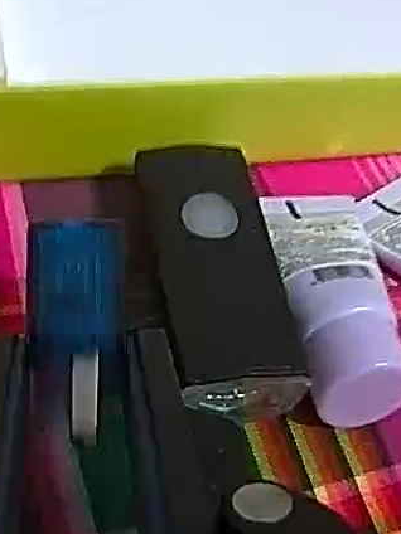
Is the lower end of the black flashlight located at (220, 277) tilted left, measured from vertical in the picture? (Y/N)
N
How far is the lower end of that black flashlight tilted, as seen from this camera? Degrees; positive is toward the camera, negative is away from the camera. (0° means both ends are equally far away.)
34
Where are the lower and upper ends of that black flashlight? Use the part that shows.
(254, 416) and (183, 138)
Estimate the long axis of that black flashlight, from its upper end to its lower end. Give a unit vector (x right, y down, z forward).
(0.20, 0.81, -0.56)
